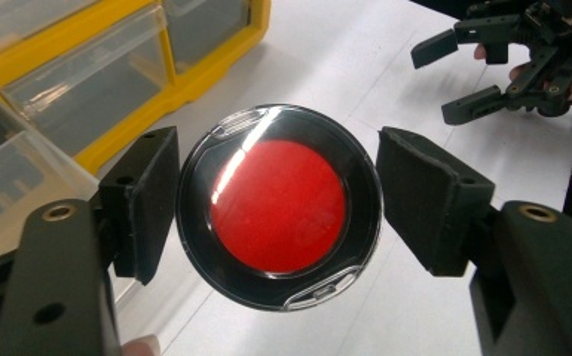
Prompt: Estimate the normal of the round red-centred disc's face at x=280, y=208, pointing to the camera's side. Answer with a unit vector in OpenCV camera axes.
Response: [0.12, -0.20, -0.97]

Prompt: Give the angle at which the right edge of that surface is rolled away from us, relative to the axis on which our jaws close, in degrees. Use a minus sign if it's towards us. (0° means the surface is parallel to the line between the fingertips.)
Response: 2

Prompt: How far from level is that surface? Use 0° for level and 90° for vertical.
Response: 20 degrees

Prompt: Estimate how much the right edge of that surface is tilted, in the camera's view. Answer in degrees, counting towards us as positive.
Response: -6

